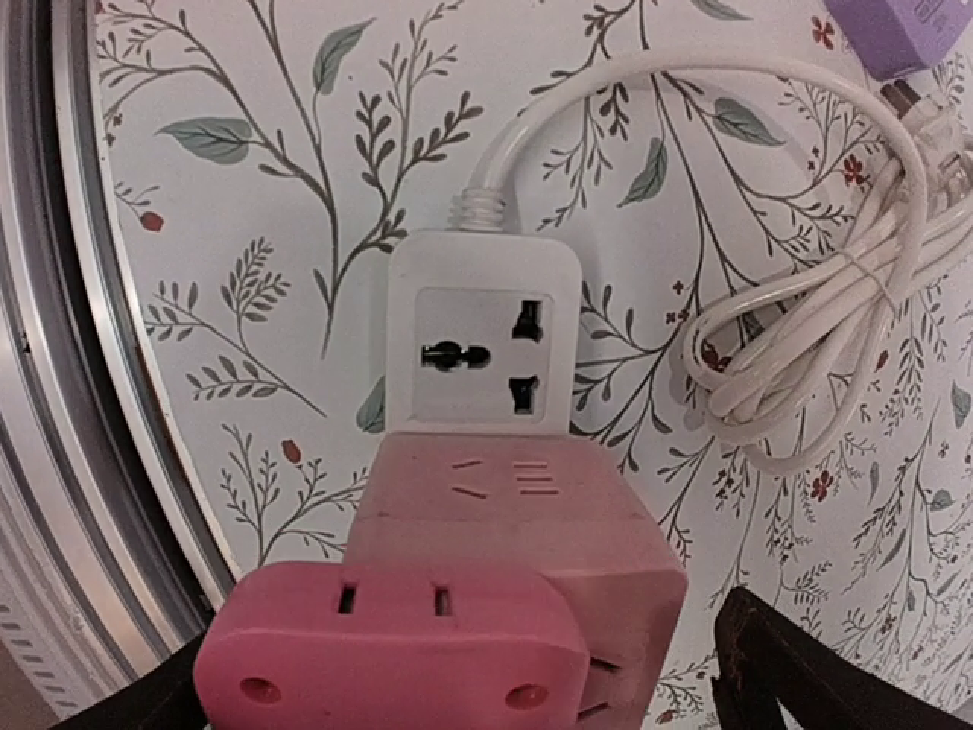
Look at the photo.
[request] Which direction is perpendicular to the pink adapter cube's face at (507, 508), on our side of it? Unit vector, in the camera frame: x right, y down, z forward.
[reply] (0.05, -0.97, -0.23)
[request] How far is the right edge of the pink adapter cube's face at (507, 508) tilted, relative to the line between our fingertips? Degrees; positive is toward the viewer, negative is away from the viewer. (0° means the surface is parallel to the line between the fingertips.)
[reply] -4
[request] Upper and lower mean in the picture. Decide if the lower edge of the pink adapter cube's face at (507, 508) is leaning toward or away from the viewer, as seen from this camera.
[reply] toward
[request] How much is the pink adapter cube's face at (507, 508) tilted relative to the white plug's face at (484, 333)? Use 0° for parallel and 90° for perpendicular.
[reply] 89°
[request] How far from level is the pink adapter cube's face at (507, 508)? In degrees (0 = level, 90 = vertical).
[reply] 89°
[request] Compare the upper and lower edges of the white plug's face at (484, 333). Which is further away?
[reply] lower
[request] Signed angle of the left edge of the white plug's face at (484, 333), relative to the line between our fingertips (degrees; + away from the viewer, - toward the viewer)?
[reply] -7
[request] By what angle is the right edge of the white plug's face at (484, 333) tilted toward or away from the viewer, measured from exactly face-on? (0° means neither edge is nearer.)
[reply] away by 7°
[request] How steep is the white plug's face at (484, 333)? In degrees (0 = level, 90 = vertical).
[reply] 1°
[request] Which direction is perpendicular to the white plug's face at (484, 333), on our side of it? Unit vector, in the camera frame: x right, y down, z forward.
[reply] (0.12, 0.22, -0.97)
